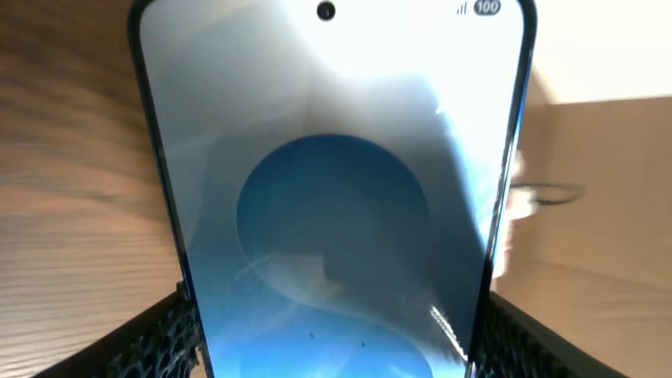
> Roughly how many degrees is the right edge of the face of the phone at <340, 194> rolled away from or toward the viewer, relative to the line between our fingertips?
toward by 2°
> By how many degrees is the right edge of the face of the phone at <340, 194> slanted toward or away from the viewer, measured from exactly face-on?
toward by 2°
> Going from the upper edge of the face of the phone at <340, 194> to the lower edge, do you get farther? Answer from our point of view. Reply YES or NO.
YES
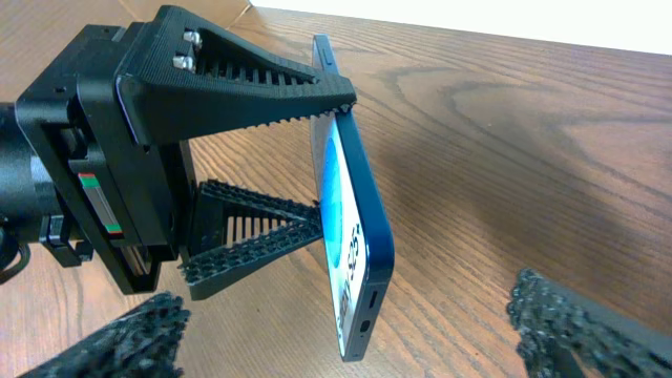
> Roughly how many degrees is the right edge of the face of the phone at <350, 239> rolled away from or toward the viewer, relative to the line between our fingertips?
toward by 80°
